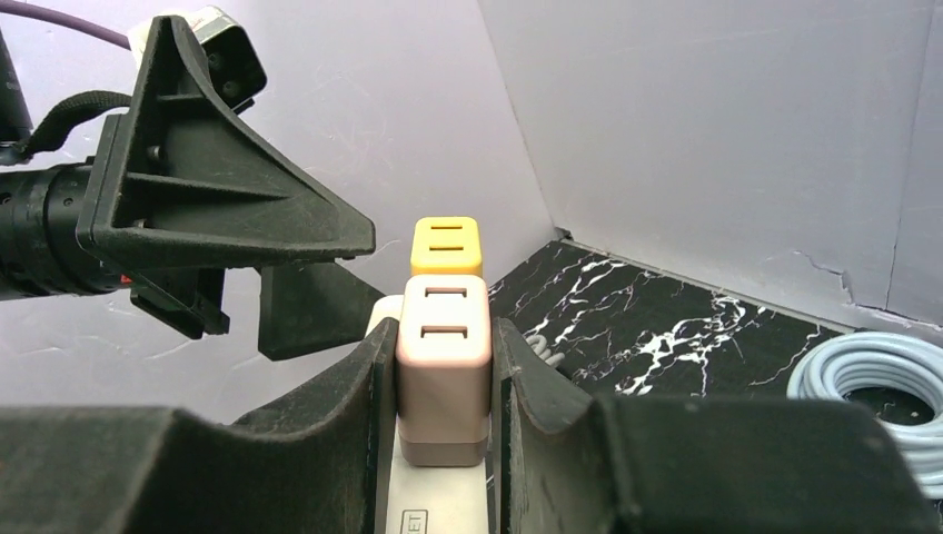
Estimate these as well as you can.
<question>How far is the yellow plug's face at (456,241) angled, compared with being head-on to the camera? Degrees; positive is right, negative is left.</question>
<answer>-6</answer>
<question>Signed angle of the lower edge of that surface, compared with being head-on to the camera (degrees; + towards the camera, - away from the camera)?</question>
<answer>54</answer>
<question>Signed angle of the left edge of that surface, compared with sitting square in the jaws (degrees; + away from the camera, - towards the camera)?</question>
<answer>3</answer>
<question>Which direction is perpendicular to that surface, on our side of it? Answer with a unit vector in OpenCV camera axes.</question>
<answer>[-0.05, -0.78, -0.63]</answer>
